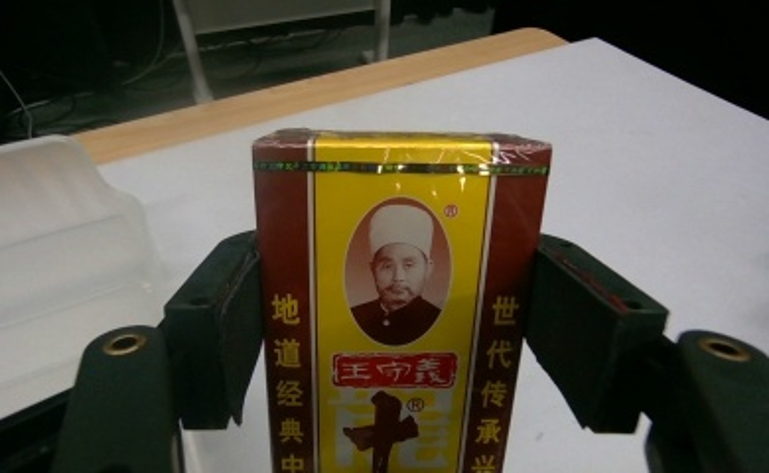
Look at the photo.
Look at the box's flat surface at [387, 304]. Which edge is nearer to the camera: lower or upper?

upper

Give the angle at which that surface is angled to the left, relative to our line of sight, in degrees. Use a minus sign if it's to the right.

-6

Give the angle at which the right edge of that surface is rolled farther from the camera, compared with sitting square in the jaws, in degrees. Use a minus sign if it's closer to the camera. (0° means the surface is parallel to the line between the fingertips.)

1

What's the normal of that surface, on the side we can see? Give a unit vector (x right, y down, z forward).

[0.09, 0.27, -0.96]

